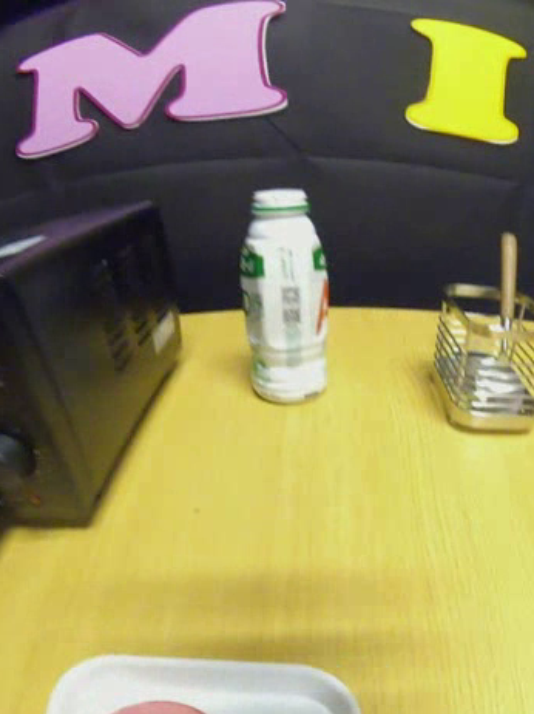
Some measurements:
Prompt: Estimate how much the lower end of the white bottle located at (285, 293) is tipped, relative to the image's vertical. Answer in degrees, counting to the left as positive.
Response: -2

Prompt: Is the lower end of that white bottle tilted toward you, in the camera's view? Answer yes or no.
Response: No.

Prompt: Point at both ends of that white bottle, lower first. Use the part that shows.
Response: (289, 401) and (281, 189)

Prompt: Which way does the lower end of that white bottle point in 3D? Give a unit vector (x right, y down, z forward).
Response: (0.06, 0.93, 0.36)

